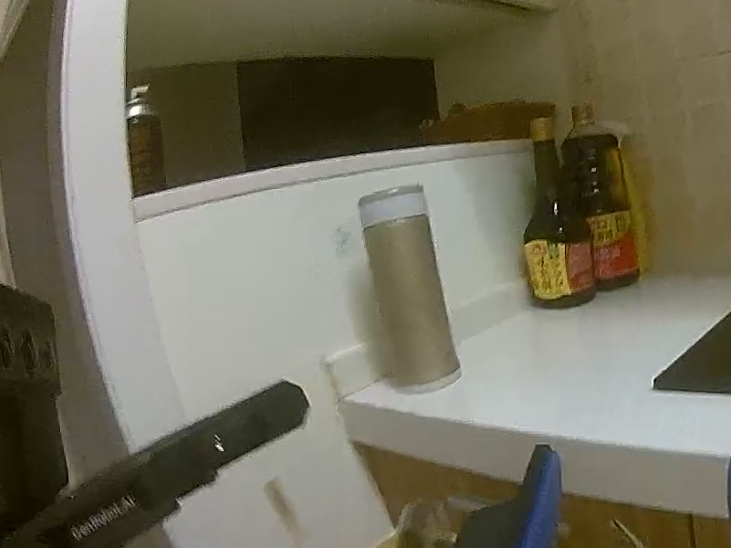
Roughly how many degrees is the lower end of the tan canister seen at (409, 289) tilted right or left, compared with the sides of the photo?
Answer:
right by 11 deg
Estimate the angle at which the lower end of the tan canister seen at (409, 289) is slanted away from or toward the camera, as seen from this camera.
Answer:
away from the camera by 8 deg
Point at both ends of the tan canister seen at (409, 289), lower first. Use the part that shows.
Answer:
(431, 389) and (392, 188)
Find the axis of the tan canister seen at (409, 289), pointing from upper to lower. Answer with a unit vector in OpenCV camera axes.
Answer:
x=0.21, y=0.97, z=0.09
